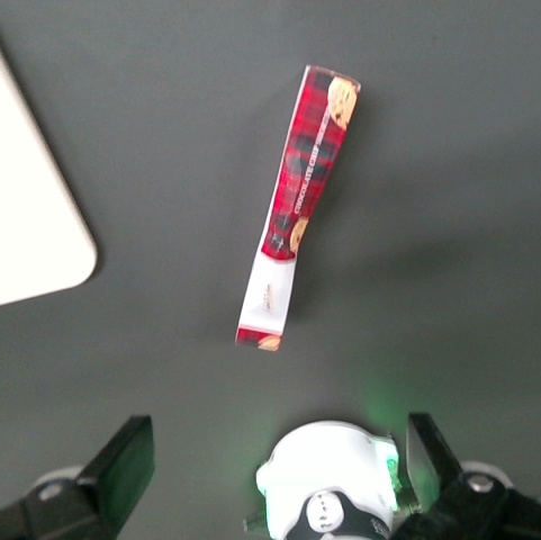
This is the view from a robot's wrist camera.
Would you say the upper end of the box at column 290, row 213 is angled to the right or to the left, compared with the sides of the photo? To the right
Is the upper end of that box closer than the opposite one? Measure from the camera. Yep
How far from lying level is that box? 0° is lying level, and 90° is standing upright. 4°
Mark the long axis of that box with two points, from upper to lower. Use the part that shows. column 333, row 71 and column 250, row 345
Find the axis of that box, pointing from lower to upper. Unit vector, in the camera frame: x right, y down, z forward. [0.25, -0.84, -0.48]
